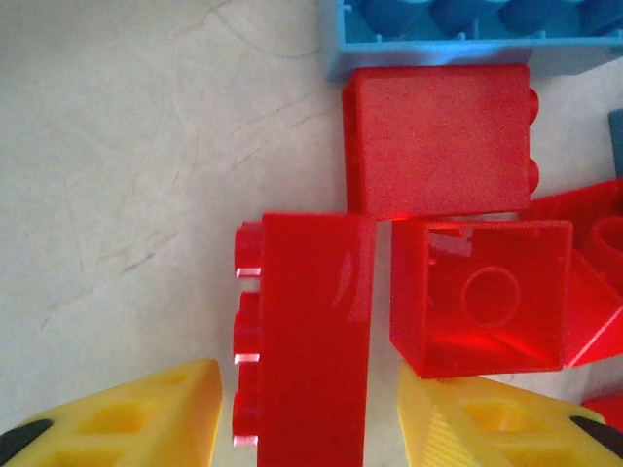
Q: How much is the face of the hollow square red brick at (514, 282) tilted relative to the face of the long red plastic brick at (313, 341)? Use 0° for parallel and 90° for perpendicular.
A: 7°
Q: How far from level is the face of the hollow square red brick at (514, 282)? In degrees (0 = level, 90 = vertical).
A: 7°
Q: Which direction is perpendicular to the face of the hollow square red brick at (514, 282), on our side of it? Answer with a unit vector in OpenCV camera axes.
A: (0.01, 0.02, -1.00)
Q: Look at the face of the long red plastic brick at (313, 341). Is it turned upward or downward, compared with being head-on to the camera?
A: downward
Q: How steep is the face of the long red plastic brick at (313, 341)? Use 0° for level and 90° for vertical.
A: 2°
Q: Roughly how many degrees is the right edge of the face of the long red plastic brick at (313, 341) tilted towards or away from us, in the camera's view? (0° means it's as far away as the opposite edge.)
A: 6° away from us
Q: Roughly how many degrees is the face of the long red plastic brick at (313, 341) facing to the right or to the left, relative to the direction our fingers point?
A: 5° to the right
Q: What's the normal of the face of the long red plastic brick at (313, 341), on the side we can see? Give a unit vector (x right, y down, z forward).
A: (0.09, 0.11, -0.99)
